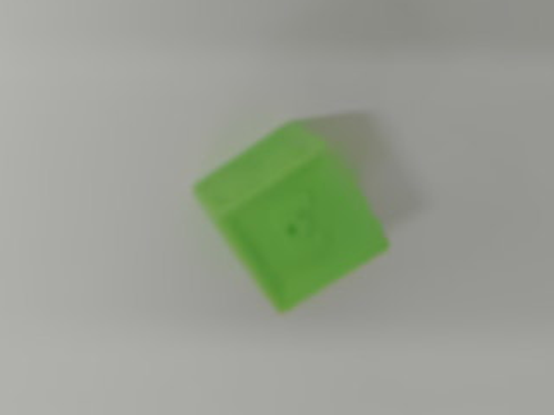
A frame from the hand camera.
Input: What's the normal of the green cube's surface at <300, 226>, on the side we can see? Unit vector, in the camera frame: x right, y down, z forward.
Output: (0.27, 0.25, -0.93)
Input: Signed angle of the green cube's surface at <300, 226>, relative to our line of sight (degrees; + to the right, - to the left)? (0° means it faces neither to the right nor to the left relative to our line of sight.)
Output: 17
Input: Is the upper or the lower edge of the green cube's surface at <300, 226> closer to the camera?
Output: upper
